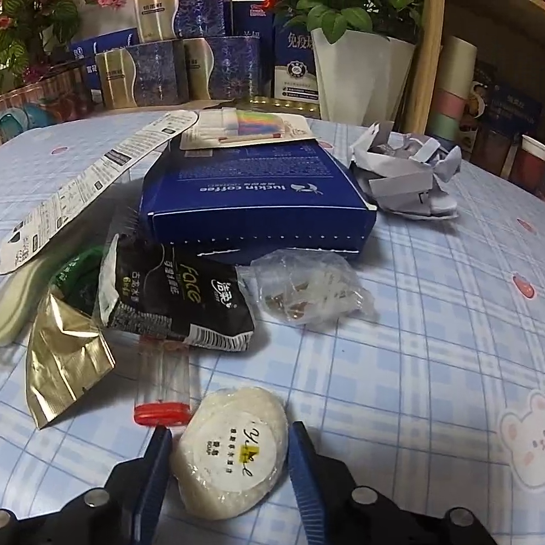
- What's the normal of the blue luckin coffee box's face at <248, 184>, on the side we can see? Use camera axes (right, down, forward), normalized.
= (0.05, -0.79, -0.61)
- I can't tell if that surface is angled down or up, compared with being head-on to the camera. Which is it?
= Up.
